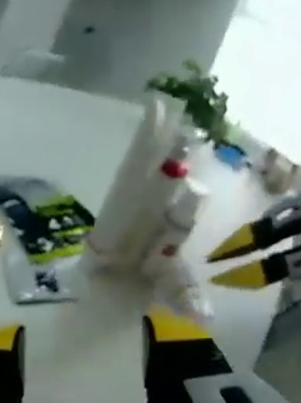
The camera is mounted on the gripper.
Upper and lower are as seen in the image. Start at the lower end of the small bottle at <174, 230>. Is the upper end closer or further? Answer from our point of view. Closer
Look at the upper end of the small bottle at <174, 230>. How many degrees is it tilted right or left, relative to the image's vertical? Right by 28°
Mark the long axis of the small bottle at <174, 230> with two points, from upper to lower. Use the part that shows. <198, 182> and <148, 277>
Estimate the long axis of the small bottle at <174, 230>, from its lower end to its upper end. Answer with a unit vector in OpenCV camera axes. [0.38, -0.85, -0.36]
